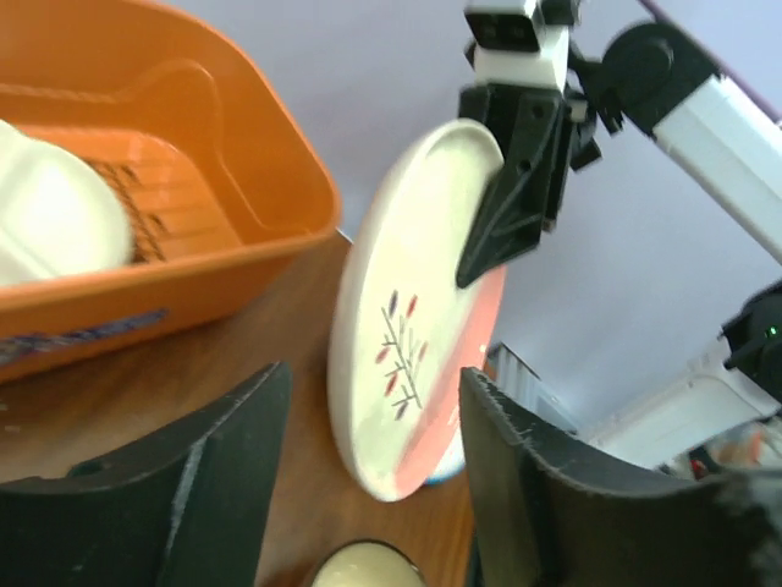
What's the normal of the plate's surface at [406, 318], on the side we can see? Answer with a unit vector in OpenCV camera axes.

[0.87, 0.20, -0.45]

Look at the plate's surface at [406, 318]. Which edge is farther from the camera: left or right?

Right.

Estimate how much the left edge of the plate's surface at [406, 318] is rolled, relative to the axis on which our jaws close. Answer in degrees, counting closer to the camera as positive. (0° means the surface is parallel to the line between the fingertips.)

61

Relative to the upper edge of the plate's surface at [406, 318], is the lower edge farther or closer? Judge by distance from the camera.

Farther.

